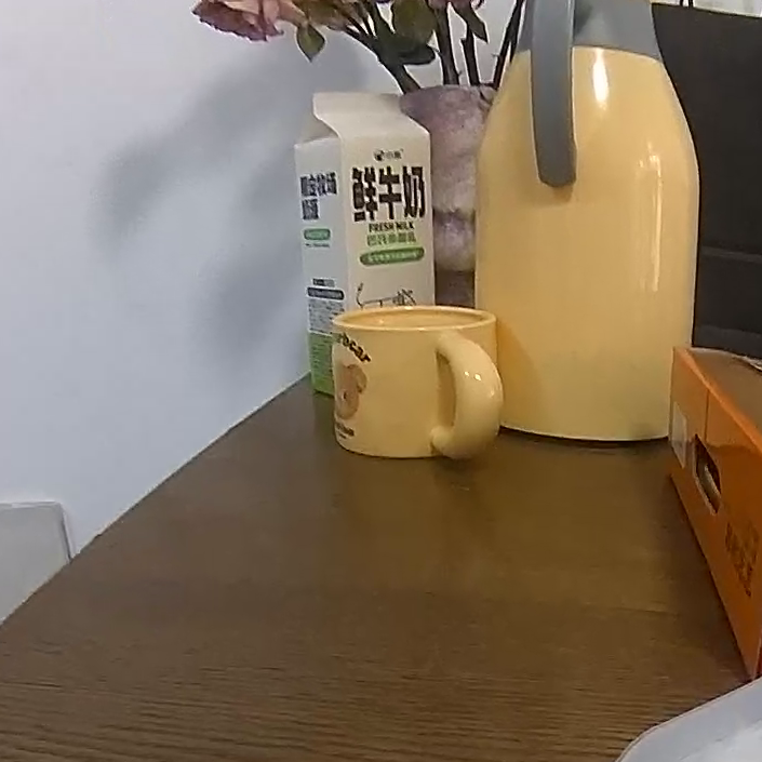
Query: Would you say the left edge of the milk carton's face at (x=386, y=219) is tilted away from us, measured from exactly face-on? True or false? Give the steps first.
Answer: Normal (right, down, forward): [0.49, 0.14, -0.86]
Result: False
